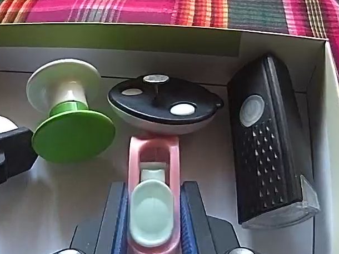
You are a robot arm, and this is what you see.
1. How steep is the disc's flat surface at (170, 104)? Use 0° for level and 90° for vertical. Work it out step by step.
Normal (right, down, forward): x=0.06, y=-0.76, z=-0.64
Up: x=-0.06, y=-0.55, z=-0.83
Result: 18°.
